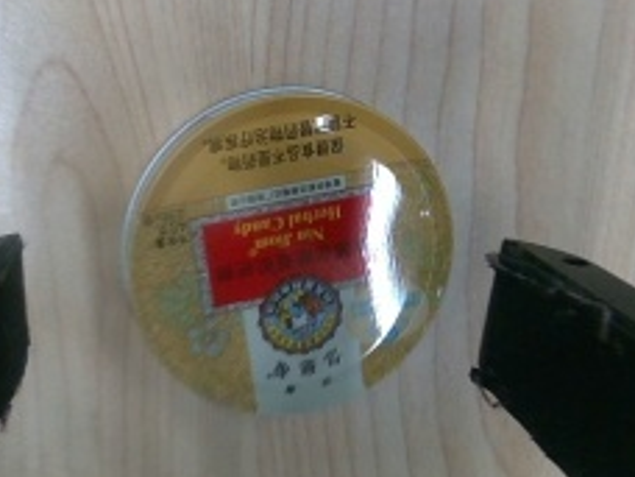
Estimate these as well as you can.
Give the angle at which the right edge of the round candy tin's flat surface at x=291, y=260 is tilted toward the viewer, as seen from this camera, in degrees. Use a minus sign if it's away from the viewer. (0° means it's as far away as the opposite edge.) -16
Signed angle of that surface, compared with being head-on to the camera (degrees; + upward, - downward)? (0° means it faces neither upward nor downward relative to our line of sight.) -18
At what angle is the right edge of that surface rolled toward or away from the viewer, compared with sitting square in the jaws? 6 degrees away.
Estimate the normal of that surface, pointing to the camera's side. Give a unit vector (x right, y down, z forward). x=0.30, y=0.27, z=-0.91
